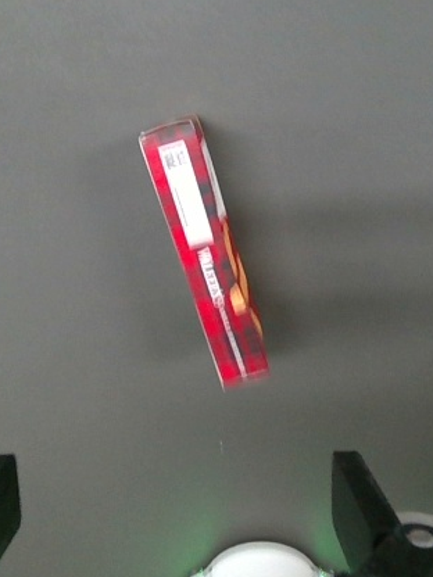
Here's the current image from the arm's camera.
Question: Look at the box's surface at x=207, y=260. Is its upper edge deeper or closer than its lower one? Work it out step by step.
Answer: Normal (right, down, forward): (0.08, 0.47, -0.88)
Result: Closer

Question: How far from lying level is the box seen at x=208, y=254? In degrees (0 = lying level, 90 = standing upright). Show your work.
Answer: Ends: upper x=167, y=123; lower x=249, y=381
Axis, lower to upper (right, down, forward): (-0.27, -0.84, -0.47)
Up: (-0.04, 0.39, -0.92)
Result: 7 degrees

